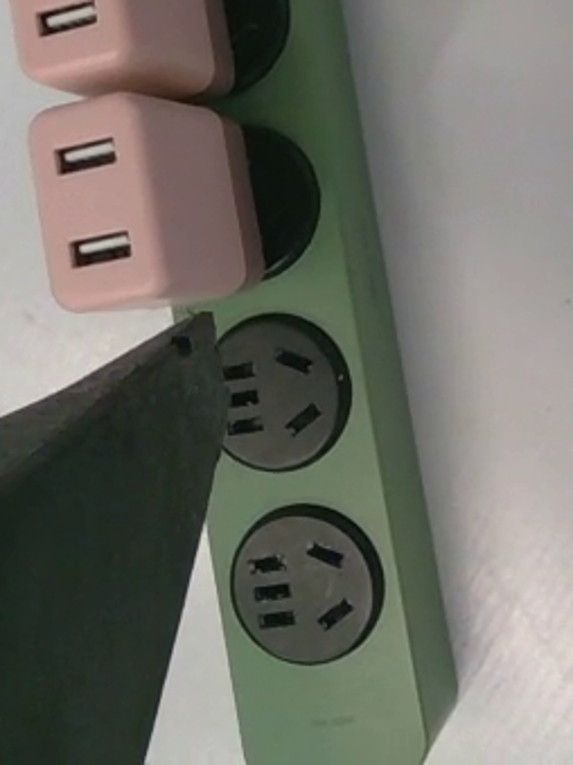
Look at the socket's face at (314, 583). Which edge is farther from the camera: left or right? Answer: Left
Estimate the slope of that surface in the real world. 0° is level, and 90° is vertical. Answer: 1°
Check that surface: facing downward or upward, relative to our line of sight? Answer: Down
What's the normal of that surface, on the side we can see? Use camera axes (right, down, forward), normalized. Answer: [-0.35, 0.13, -0.93]
